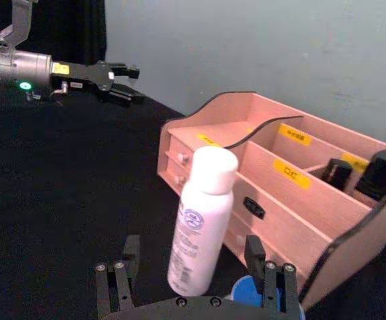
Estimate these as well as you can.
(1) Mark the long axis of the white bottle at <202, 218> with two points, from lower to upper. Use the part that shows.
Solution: <184, 296> and <219, 147>
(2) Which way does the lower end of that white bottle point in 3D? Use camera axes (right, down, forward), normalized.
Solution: x=-0.17, y=0.89, z=0.43
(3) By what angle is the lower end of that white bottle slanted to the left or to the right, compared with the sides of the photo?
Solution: left by 13°
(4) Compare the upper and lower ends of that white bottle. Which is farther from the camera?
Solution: lower
